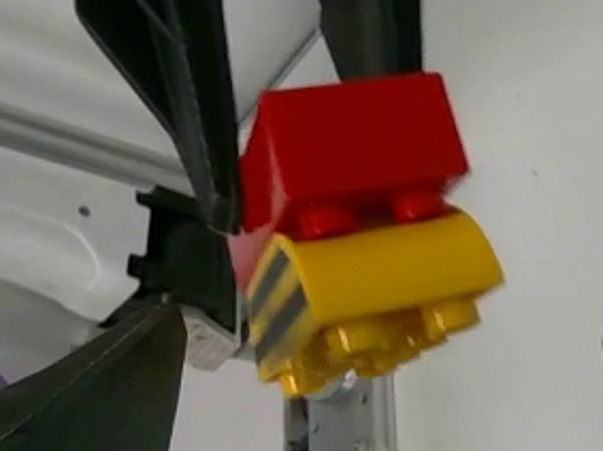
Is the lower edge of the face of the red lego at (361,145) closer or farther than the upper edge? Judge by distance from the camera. Closer
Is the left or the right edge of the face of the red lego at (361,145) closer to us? Left
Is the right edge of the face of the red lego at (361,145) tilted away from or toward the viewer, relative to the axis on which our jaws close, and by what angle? 14 degrees away
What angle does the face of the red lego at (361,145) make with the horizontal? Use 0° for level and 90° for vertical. 69 degrees
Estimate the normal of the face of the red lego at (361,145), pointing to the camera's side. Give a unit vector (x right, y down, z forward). (0.12, -0.35, -0.93)
